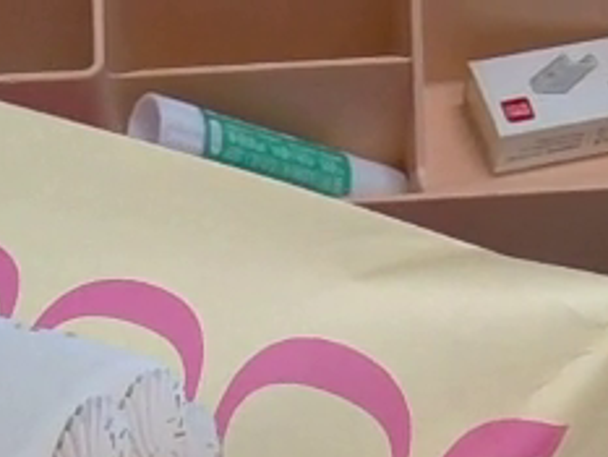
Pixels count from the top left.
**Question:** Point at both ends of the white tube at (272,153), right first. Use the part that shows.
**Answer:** (407,192) and (131,112)

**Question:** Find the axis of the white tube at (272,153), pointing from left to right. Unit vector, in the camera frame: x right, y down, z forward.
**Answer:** [0.83, 0.19, 0.52]

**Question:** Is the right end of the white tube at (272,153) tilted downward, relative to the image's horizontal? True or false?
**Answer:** true

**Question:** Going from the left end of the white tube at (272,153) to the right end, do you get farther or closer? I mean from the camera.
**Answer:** farther

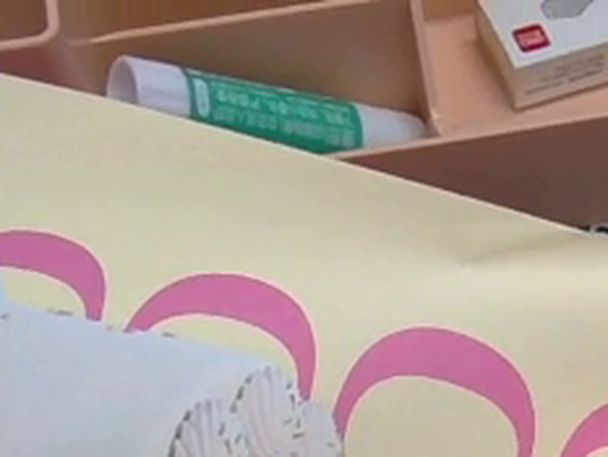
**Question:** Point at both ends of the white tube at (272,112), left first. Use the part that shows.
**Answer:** (108,81) and (425,140)

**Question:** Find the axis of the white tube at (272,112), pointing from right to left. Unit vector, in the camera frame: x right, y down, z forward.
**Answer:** [-0.88, -0.07, -0.46]

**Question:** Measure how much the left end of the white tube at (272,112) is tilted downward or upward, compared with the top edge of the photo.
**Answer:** 11° up

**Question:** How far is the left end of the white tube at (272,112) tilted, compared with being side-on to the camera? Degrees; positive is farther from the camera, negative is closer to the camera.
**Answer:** -26

